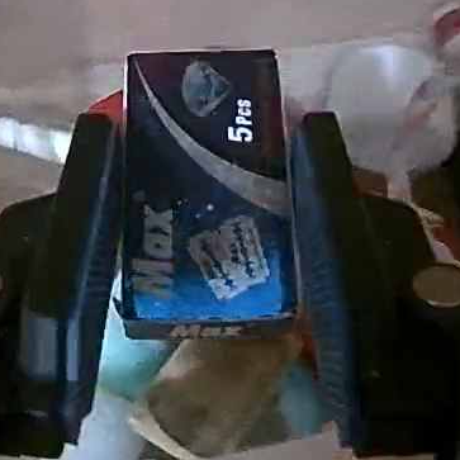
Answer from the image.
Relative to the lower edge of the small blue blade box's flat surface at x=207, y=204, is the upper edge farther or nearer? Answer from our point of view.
Farther.
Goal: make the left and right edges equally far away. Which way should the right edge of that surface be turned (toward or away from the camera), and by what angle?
Turn it 1 degree toward the camera.
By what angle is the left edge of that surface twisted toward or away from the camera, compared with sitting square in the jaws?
1 degree toward.
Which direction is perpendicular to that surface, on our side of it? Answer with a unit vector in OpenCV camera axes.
[0.05, -0.26, -0.96]
